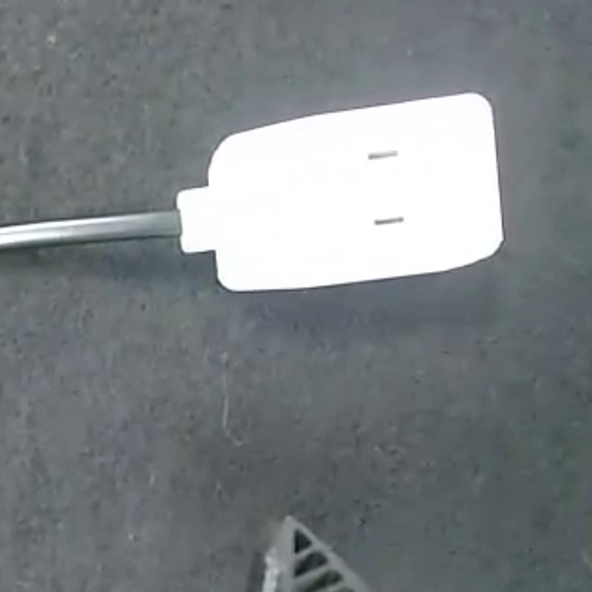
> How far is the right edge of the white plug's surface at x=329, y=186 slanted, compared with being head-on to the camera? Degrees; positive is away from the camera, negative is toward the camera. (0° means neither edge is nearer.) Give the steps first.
Normal (right, down, forward): [0.04, -0.05, -1.00]
Result: 4
